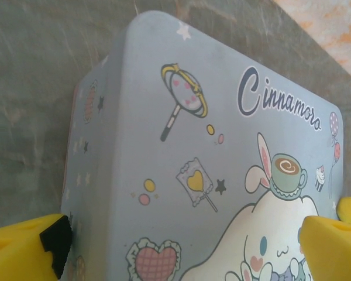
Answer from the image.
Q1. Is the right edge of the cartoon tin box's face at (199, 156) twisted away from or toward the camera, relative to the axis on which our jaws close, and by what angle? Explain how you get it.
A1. Normal (right, down, forward): [0.56, -0.04, -0.83]
Line between the fingertips: [1.00, -0.02, -0.06]
Result: 37 degrees away

